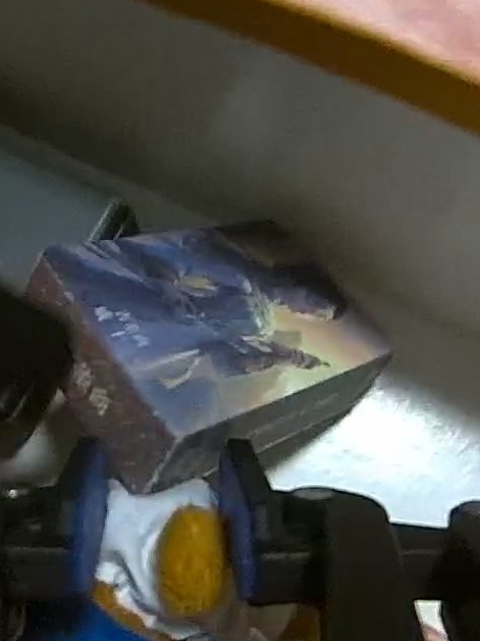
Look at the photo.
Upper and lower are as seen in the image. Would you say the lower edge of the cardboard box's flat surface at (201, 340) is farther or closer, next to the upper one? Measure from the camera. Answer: closer
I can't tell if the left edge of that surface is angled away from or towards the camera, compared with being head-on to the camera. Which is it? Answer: towards the camera
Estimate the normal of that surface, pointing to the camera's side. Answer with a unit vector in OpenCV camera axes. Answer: (0.47, -0.75, -0.47)
